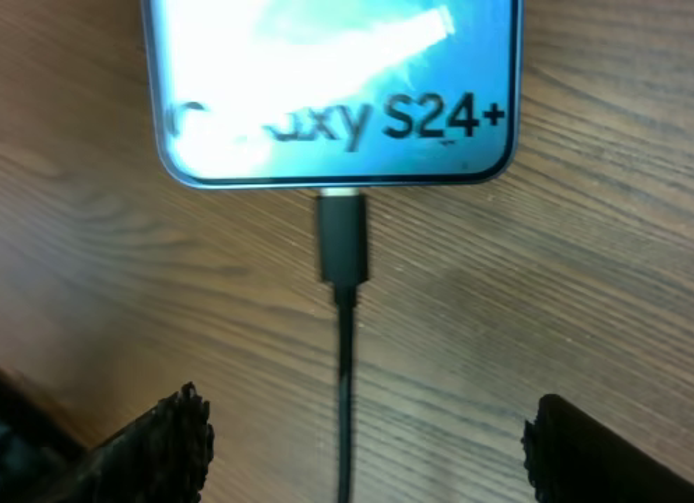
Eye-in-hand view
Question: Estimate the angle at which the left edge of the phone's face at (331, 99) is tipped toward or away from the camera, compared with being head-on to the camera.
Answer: Away from the camera by 8°.

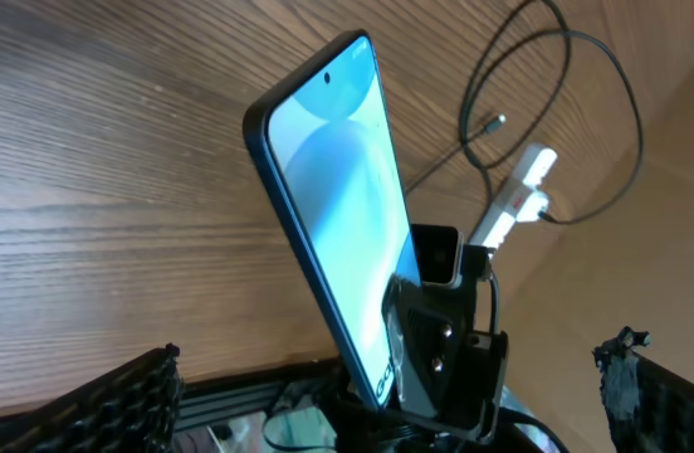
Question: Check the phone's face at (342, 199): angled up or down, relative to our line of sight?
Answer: Down.

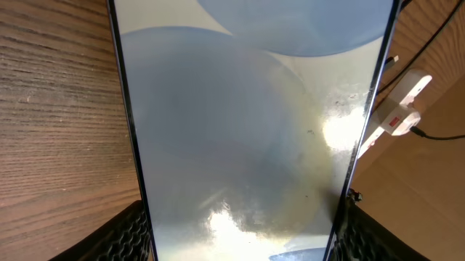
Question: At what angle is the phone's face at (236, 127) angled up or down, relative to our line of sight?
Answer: Down by 23°.

